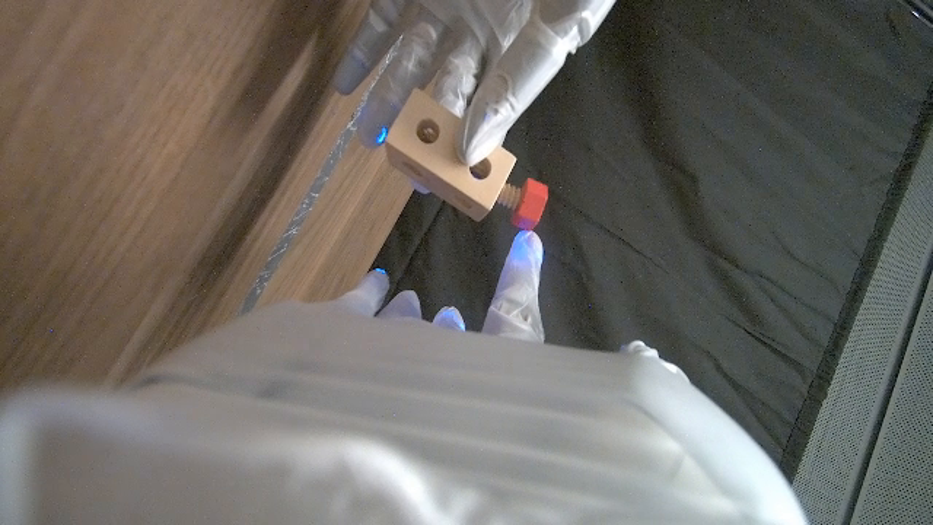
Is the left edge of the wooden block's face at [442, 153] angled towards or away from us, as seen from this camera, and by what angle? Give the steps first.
Normal (right, down, forward): x=0.17, y=-0.06, z=-0.98
Result: 6° towards us.
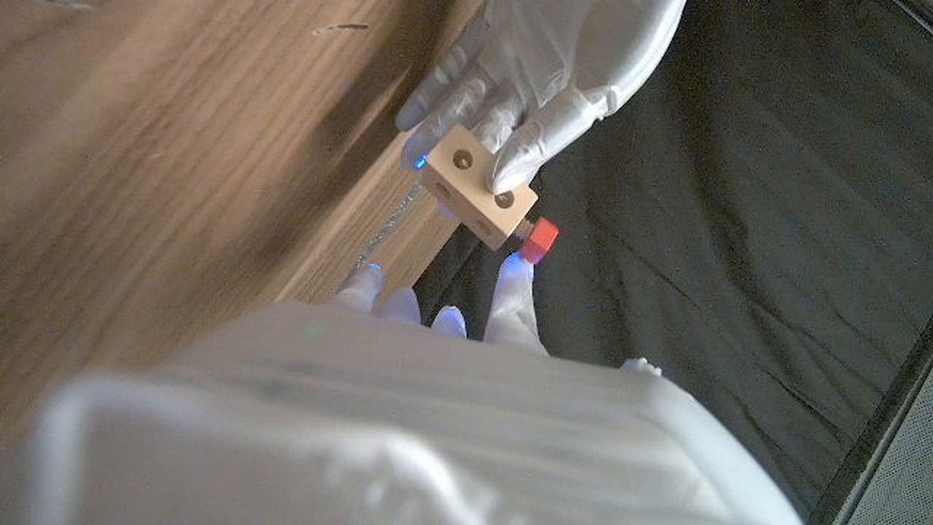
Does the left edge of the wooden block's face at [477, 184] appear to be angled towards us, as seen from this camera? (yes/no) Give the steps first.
Normal (right, down, forward): x=0.13, y=-0.20, z=-0.97
Result: Yes.
